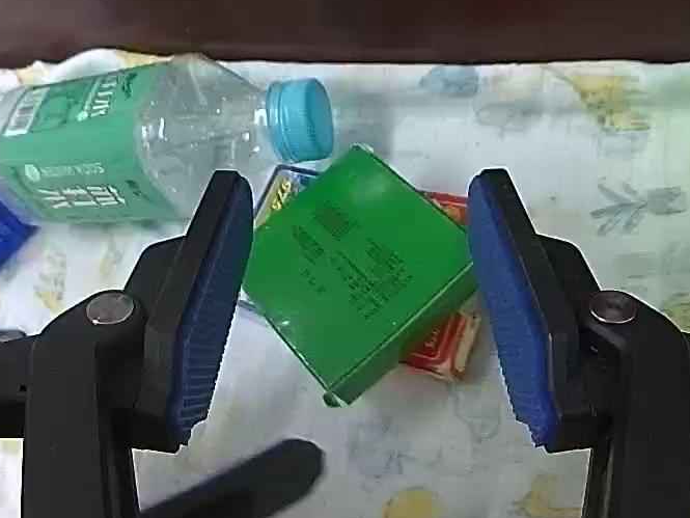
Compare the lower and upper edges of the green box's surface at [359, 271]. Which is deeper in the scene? Upper
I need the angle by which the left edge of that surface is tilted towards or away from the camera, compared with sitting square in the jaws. 15° away
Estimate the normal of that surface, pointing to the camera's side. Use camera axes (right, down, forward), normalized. x=-0.28, y=-0.42, z=-0.86
